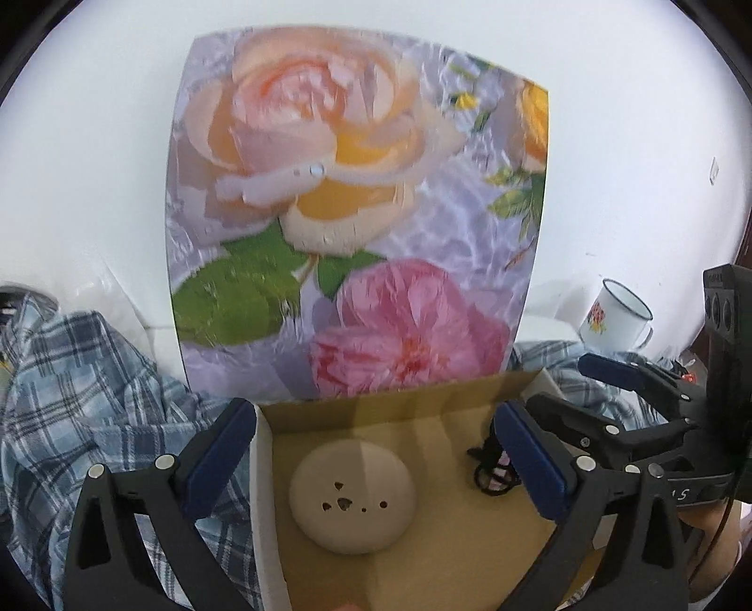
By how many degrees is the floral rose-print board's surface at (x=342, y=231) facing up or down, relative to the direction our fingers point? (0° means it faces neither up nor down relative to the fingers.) down by 7°
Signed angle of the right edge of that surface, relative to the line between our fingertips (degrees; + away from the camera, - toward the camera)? 11
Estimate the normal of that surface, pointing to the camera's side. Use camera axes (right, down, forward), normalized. (0.20, 0.34, -0.92)
